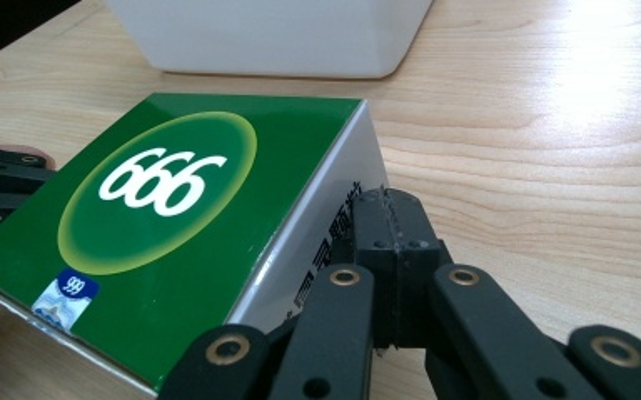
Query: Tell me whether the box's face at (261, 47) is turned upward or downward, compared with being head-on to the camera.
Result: downward
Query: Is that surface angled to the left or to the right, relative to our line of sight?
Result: to the left
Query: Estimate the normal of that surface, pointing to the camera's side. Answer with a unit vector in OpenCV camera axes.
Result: [-0.39, 0.80, -0.46]
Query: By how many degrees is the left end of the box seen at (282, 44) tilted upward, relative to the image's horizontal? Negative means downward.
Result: 1
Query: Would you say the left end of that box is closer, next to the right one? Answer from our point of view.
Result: no
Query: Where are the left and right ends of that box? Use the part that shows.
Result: (117, 43) and (428, 46)
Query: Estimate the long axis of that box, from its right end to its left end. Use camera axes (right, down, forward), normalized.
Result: [-0.89, -0.16, 0.43]
